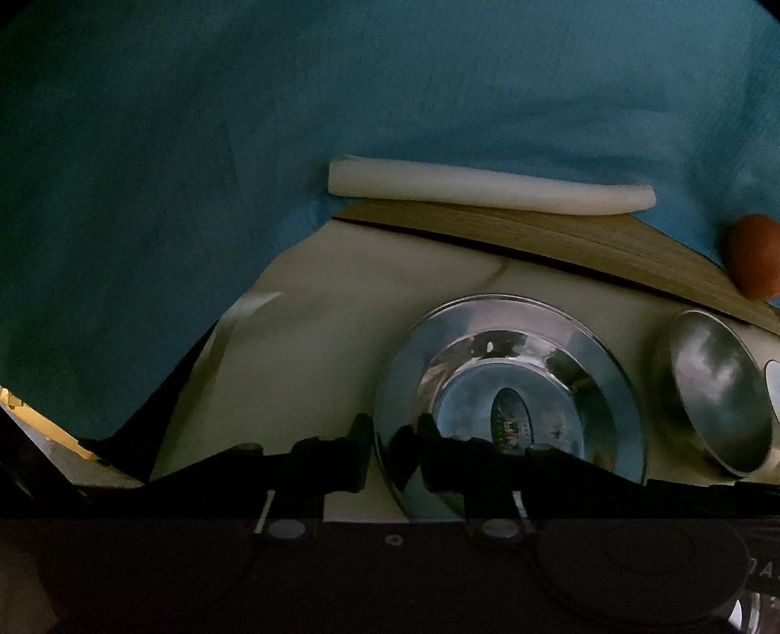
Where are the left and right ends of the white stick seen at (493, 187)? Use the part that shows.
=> (328, 182) and (654, 215)
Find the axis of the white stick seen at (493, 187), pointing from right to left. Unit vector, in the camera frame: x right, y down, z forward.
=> (-0.99, 0.04, -0.15)
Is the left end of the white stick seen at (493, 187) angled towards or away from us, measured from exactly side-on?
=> Towards.
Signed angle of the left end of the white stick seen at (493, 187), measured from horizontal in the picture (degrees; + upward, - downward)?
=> 6
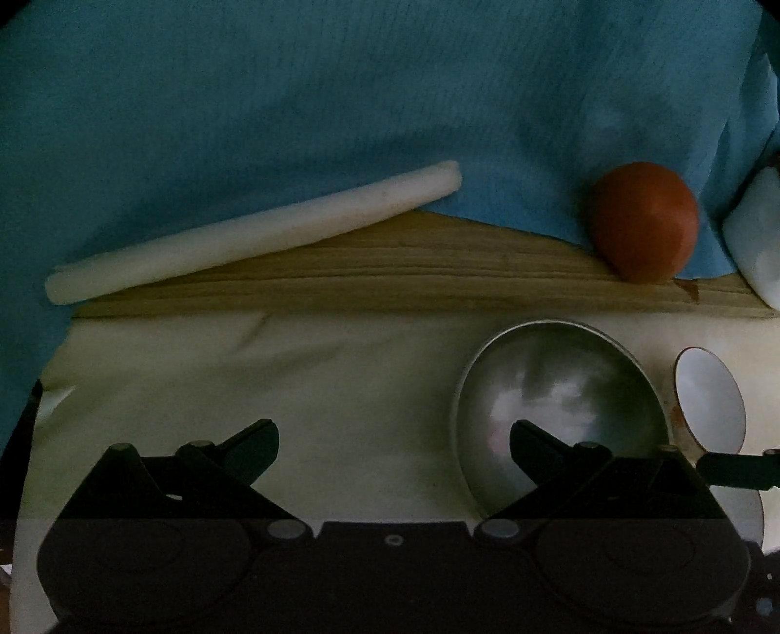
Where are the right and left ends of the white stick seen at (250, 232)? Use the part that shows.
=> (464, 191) and (49, 304)
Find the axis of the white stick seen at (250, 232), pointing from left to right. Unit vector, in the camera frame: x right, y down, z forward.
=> (0.94, -0.25, 0.25)
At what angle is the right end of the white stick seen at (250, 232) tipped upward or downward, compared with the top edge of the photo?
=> 15 deg up.
